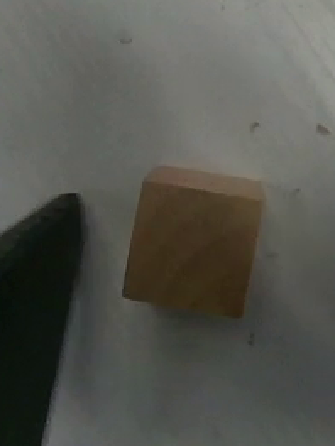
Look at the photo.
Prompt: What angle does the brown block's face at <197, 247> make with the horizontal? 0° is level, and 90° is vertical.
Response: 2°

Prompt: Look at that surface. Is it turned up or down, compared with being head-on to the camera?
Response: down

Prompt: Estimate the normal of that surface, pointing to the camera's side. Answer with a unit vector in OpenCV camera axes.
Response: [-0.10, 0.22, -0.97]

